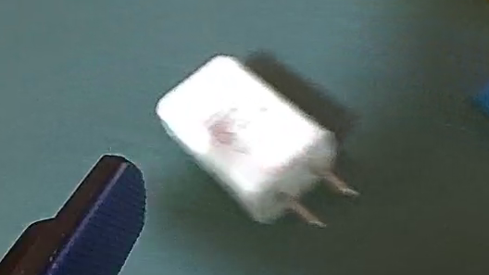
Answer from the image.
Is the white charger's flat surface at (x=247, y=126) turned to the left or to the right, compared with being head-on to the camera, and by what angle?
to the left by 12 deg
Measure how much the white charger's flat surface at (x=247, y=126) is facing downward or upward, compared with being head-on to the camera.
upward by 31 deg
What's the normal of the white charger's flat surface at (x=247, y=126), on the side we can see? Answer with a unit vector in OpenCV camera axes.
[-0.19, -0.49, -0.85]
